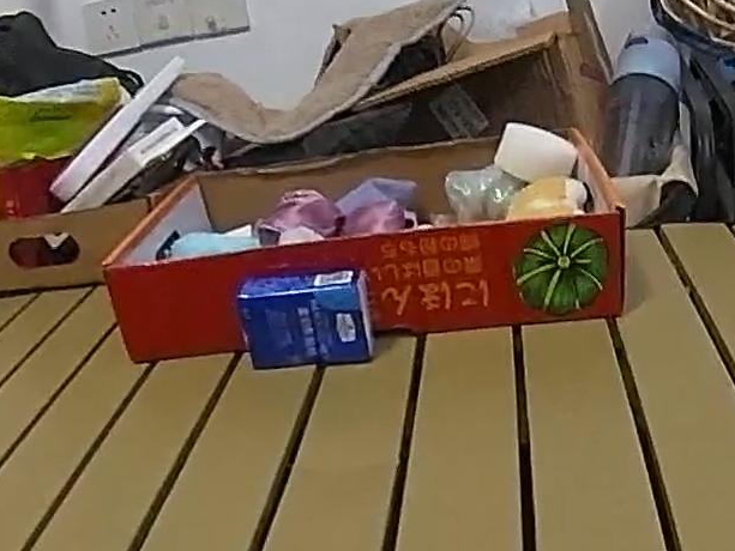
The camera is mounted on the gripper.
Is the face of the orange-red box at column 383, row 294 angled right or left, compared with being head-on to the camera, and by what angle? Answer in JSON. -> {"direction": "left", "degrees": 4}
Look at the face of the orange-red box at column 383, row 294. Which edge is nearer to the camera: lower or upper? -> Upper.
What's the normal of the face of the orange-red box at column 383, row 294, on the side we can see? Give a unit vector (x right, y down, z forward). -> x=-0.08, y=0.42, z=-0.90
